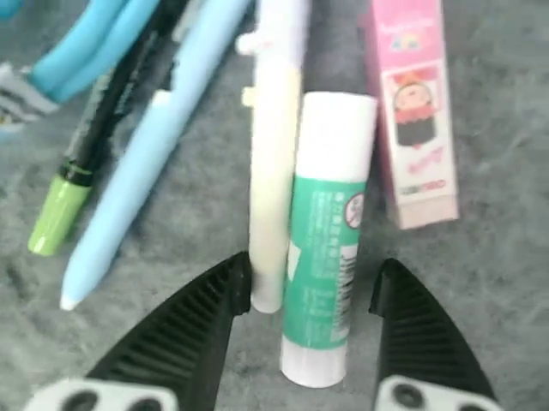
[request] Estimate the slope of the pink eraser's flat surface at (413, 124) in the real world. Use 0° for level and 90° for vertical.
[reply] 1°
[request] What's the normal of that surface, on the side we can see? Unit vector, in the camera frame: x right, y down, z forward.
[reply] x=-0.08, y=0.19, z=-0.98
